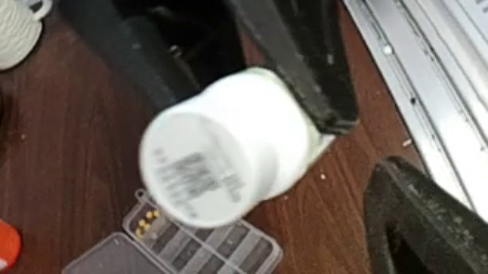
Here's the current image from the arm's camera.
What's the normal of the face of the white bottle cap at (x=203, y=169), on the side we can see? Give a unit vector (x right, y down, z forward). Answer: x=-0.42, y=0.29, z=-0.86
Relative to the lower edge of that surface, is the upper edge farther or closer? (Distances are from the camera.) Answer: closer
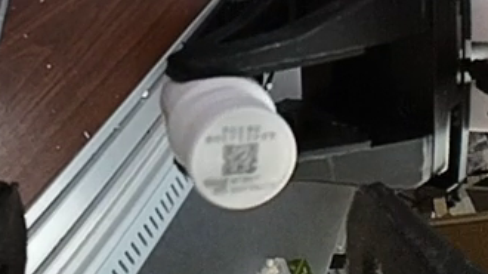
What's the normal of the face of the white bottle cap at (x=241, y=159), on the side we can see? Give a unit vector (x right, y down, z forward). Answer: x=0.23, y=0.33, z=-0.91
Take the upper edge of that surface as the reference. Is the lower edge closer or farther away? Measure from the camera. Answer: farther away
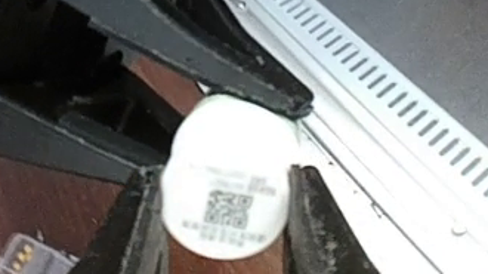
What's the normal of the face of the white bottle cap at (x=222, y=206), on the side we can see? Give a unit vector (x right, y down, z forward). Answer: x=0.03, y=0.36, z=-0.93
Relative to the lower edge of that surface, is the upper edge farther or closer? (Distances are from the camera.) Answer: closer
